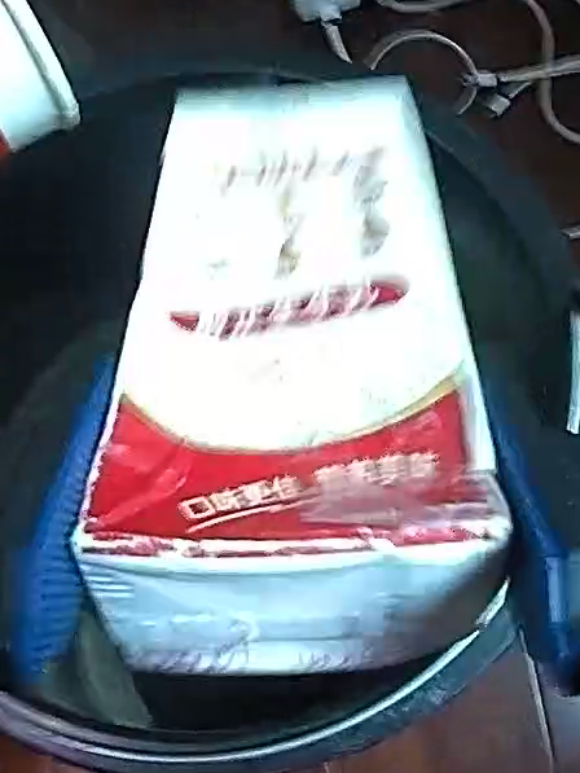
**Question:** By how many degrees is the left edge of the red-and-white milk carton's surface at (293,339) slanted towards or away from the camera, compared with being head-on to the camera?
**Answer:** 5° away from the camera

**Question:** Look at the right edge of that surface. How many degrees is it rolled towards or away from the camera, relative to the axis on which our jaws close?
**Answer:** 5° towards the camera

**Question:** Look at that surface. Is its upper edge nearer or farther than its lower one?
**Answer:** Farther

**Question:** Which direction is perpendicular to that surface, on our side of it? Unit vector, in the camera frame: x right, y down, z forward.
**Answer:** x=-0.08, y=-0.42, z=-0.90

